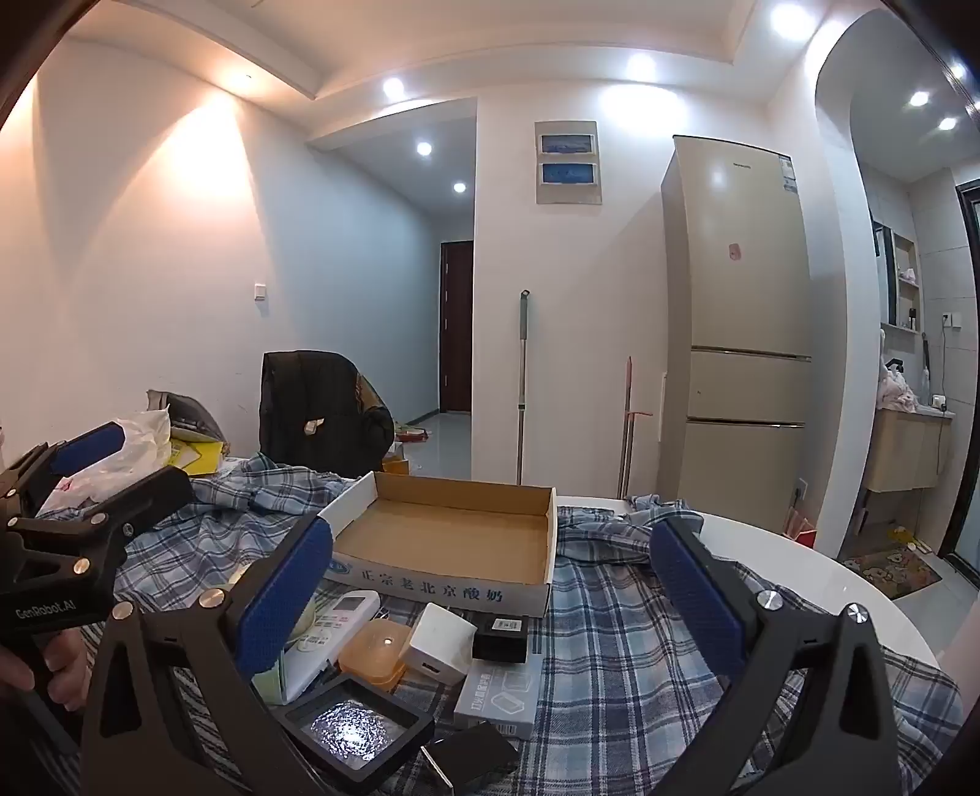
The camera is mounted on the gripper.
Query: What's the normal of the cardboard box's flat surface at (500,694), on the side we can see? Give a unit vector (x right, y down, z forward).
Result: x=0.03, y=-0.99, z=-0.13
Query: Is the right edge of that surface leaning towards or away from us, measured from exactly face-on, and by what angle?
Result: away by 3°
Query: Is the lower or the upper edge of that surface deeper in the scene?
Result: upper
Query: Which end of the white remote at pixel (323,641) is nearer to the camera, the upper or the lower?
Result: lower
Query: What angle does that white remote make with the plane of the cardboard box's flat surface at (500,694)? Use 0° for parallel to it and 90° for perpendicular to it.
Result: 2°
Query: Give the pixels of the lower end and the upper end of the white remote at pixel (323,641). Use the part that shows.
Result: (276,693) and (370,587)
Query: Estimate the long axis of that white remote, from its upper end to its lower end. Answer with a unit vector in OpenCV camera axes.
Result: x=-0.22, y=0.15, z=-0.96
